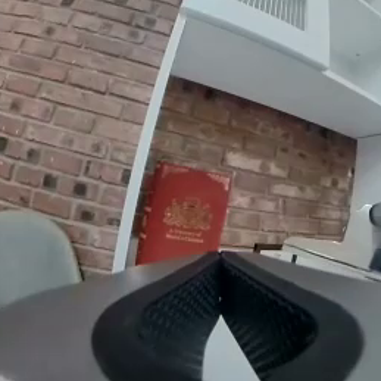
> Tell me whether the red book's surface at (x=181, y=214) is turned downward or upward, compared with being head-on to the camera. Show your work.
Normal (right, down, forward): x=0.18, y=0.09, z=-0.98
Result: down
